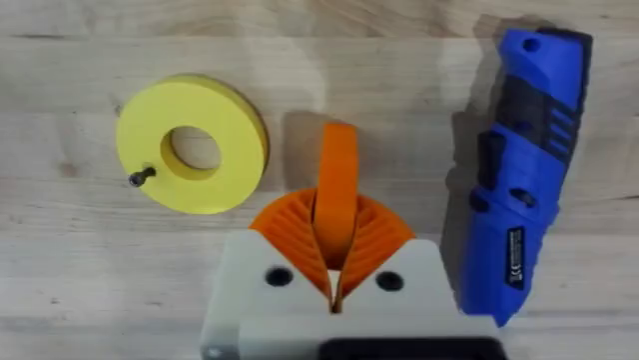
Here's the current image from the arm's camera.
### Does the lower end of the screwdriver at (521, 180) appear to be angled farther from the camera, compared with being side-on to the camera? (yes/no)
Yes.

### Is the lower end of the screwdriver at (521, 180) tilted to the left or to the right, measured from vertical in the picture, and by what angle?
13° left.

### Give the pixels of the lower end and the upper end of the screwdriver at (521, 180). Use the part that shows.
(488, 322) and (556, 29)

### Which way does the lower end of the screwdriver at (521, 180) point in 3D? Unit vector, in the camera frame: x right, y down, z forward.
x=0.02, y=0.90, z=0.43

